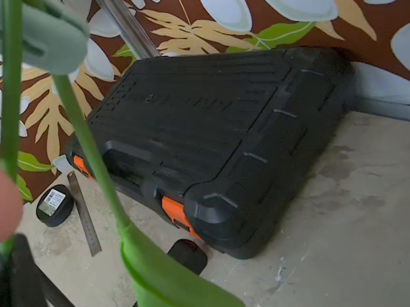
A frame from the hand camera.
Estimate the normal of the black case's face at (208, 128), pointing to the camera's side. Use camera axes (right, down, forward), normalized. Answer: (-0.40, -0.65, -0.65)
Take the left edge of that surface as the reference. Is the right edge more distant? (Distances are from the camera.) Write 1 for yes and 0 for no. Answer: 0
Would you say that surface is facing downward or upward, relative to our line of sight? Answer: upward
